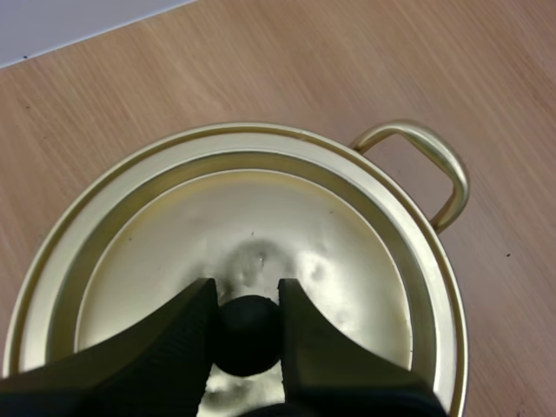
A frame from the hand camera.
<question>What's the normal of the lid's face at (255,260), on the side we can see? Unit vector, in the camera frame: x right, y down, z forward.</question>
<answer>(0.08, -0.22, -0.97)</answer>
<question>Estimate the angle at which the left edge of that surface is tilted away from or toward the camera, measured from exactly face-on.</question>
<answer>Toward the camera by 1 deg</answer>
